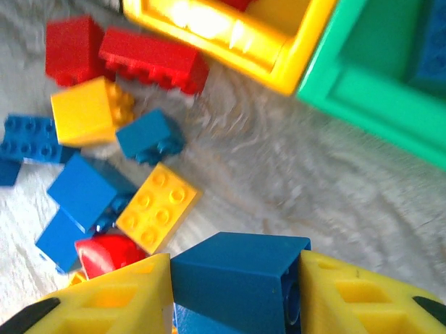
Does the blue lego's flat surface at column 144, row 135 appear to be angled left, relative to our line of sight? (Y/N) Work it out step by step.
Normal (right, down, forward): (-0.17, -0.06, -0.98)
Result: Y
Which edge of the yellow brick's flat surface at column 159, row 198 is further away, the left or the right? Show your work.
Normal (right, down, forward): (-0.15, -0.07, -0.99)
Result: The left edge.
